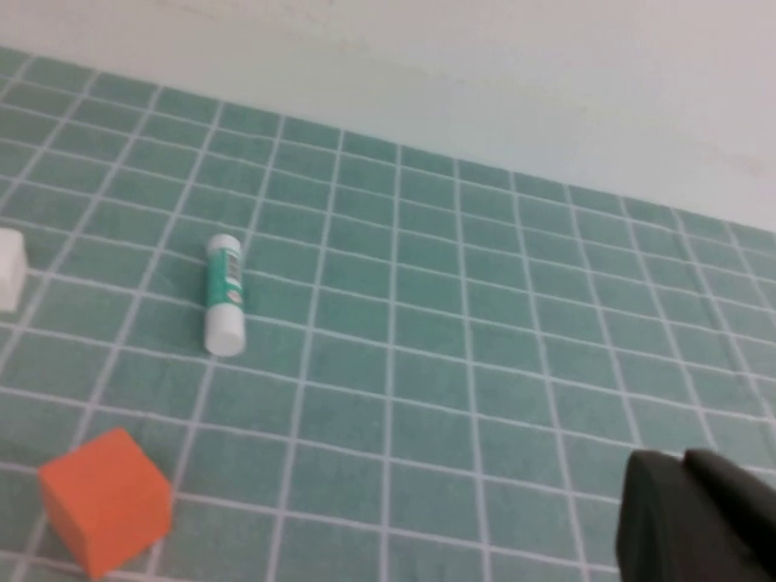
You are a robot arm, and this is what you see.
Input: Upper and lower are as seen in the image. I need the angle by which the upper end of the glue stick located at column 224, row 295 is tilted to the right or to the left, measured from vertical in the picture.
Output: 0 degrees
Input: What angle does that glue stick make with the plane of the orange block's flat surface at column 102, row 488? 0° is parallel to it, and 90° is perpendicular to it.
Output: 1 degree
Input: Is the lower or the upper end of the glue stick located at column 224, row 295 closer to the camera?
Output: the lower end
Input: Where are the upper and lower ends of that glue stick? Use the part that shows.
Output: column 224, row 234 and column 224, row 355
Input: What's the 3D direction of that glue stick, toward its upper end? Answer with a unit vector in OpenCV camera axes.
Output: (-0.16, -0.68, 0.72)
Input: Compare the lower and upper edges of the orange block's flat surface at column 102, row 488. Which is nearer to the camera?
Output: the lower edge
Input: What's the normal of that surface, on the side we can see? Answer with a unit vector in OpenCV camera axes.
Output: (0.26, -0.71, -0.65)
